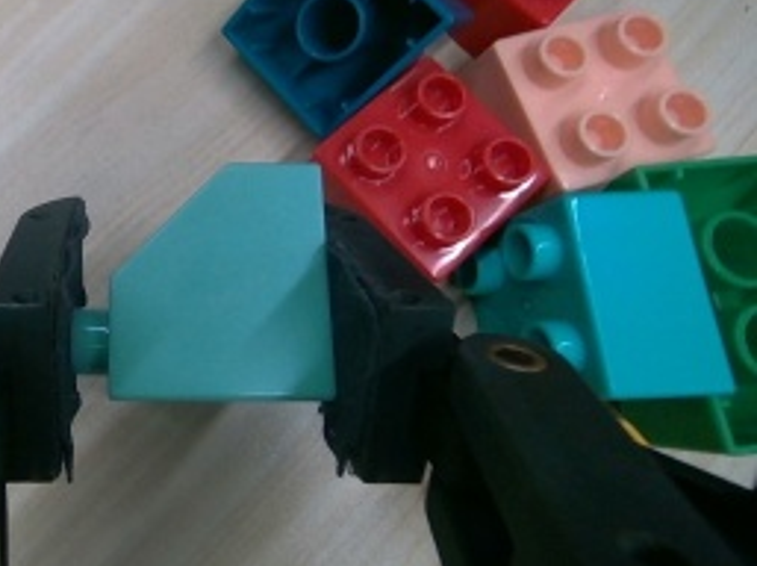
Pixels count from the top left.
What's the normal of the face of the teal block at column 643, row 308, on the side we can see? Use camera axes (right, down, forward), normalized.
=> (0.35, -0.17, -0.92)
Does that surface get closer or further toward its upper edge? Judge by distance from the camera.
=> Further
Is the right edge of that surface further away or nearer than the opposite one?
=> Further away
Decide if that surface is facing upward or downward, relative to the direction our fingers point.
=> Up
